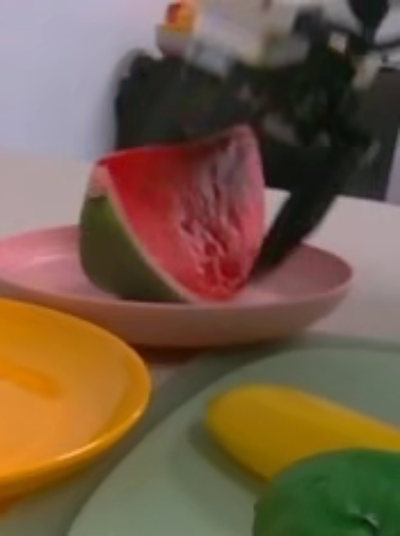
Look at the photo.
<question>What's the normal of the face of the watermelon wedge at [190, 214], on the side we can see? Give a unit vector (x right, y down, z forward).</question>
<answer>[0.79, -0.12, -0.60]</answer>
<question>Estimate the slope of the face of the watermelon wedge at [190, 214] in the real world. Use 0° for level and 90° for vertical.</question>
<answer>70 degrees</answer>
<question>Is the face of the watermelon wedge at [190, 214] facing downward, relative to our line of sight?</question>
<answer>no</answer>
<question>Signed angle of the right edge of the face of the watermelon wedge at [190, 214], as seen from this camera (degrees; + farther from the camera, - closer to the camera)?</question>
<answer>52</answer>
